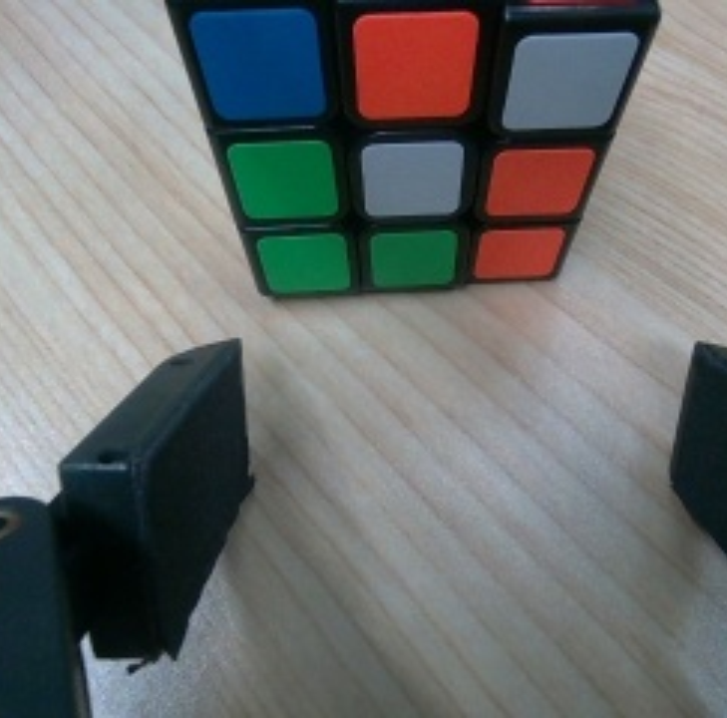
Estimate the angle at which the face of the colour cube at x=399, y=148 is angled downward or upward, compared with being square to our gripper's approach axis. 41 degrees downward
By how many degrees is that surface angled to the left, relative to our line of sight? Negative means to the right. -5
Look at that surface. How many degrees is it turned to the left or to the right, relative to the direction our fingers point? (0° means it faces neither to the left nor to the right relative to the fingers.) 5 degrees to the right
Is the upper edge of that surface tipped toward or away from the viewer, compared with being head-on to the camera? toward the viewer
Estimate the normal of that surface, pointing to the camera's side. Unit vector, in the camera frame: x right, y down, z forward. (0.03, 0.86, -0.51)
